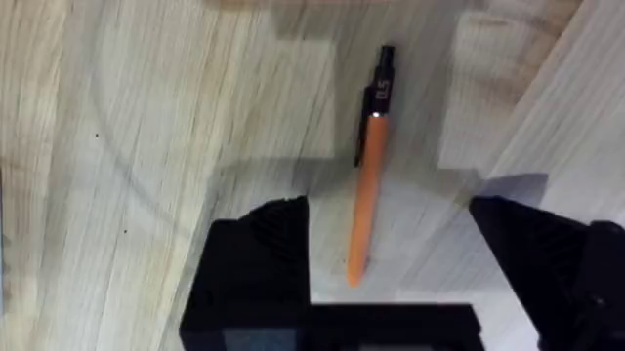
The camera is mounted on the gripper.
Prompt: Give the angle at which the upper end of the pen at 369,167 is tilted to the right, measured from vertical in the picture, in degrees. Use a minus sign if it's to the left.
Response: 7

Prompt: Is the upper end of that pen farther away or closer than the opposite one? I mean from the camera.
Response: closer

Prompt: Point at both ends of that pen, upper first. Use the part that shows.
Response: 384,45 and 354,285

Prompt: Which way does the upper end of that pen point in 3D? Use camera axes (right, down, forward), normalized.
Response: [0.05, -0.91, -0.40]

